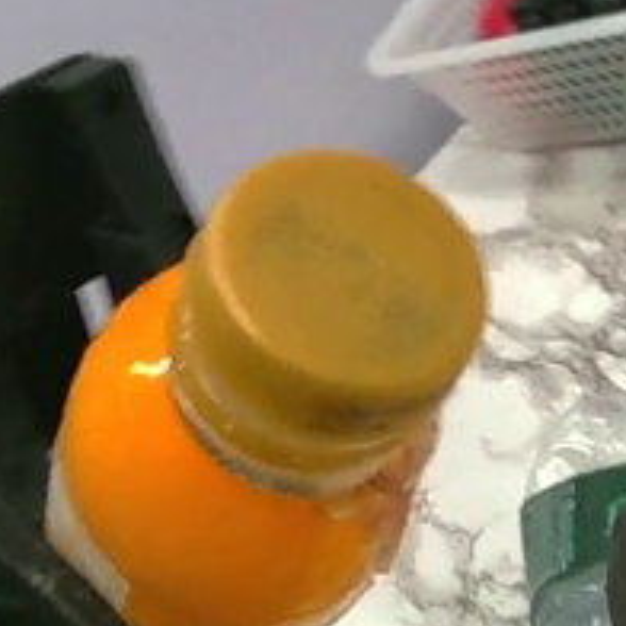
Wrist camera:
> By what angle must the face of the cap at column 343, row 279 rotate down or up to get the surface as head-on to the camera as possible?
turn it 36 degrees down
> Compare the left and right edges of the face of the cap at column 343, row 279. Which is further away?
the right edge
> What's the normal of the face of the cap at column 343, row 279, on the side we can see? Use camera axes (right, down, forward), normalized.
x=0.24, y=-0.54, z=-0.81
